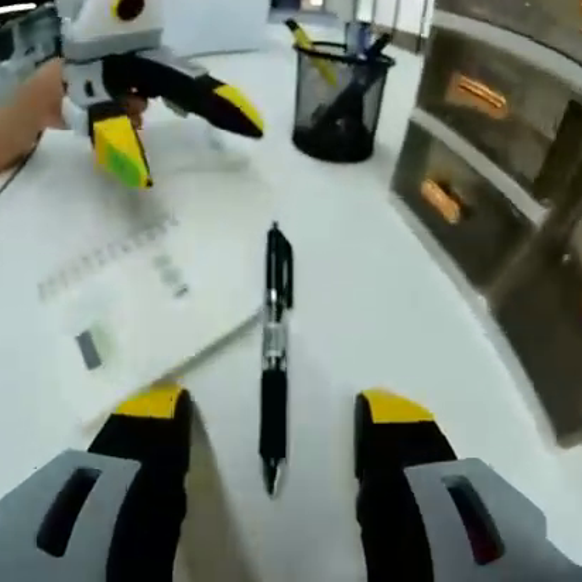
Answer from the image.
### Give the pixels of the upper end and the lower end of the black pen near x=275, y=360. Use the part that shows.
x=280, y=224 and x=270, y=495

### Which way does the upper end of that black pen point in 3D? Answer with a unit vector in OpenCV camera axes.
(0.00, -0.82, 0.57)

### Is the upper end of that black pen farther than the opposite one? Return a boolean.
true

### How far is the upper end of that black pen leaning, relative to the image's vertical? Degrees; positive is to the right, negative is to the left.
2

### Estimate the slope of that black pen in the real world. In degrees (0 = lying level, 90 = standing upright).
1 degree

